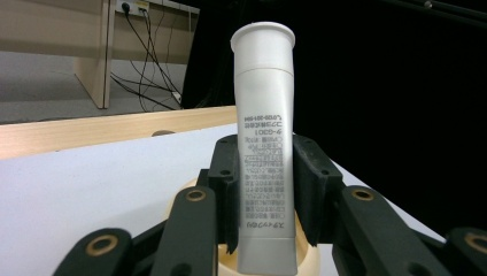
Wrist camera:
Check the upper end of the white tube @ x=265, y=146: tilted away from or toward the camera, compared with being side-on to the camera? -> away from the camera
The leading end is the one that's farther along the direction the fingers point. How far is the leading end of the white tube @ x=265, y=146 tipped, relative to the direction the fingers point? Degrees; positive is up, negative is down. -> 62
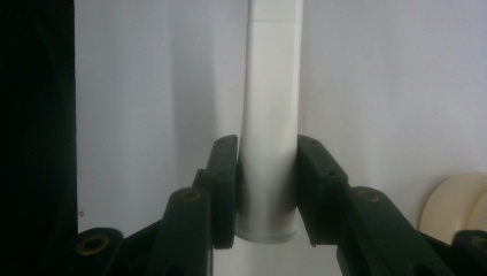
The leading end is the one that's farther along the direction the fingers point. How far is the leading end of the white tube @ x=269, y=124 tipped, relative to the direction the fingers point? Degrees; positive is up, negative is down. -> 72
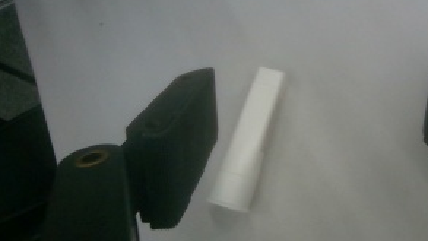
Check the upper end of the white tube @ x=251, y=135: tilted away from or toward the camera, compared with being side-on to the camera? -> away from the camera
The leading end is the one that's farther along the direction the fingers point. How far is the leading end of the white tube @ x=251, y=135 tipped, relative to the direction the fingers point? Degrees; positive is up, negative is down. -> 47
